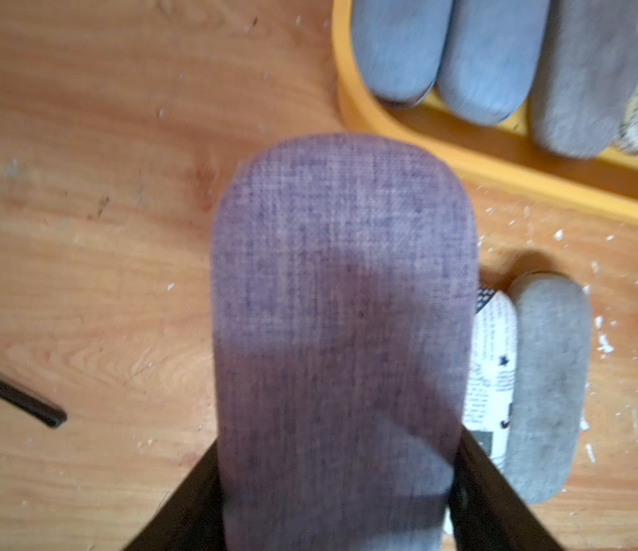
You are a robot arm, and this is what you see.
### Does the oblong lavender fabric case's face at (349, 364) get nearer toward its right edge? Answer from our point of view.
no

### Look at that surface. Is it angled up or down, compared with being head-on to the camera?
down

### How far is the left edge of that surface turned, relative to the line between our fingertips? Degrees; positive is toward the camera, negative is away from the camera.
8

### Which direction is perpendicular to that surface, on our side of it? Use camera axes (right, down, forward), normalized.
(0.08, 0.21, -0.97)

